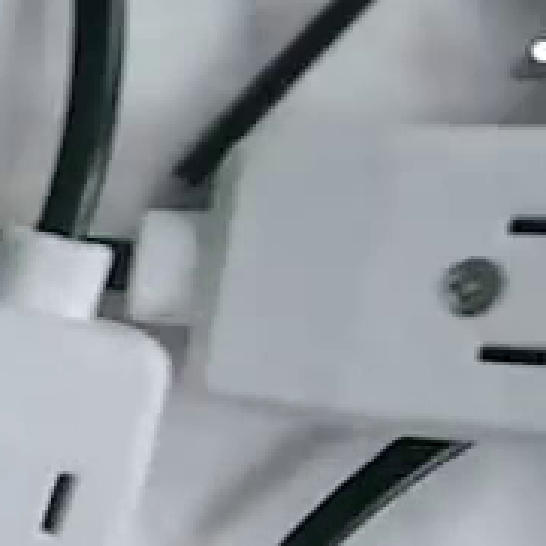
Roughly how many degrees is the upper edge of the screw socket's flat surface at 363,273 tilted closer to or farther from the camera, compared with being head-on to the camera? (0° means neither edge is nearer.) 3 deg farther
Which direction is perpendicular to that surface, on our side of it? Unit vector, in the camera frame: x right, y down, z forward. x=-0.03, y=-0.06, z=-1.00
